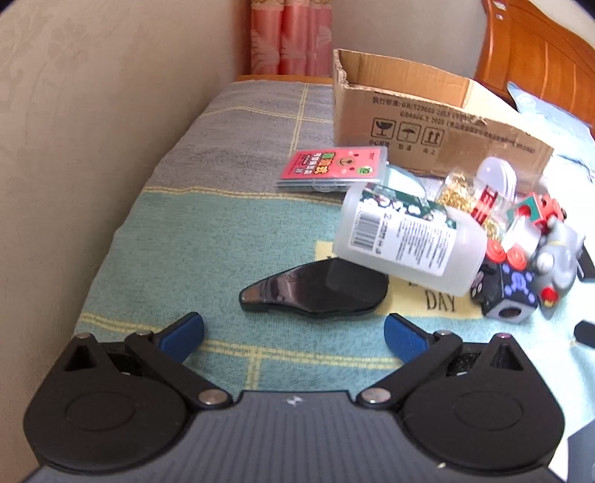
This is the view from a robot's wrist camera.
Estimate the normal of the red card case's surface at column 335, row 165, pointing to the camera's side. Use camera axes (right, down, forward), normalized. x=-0.26, y=-0.68, z=-0.69
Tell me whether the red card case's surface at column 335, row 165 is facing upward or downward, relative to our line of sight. upward
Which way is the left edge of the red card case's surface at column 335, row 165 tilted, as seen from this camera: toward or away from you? away from me
